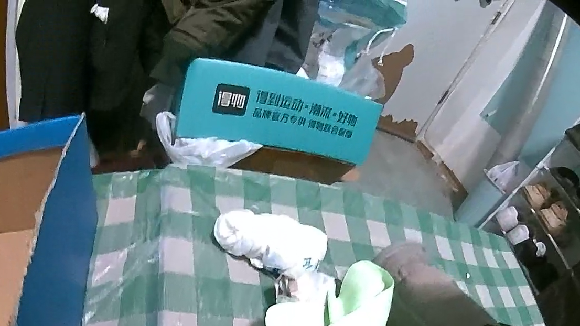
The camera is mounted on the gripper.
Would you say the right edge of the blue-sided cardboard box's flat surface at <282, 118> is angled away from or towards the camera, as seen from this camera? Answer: away from the camera
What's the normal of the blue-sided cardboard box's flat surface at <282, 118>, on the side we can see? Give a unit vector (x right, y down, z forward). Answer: [0.35, 0.30, -0.89]
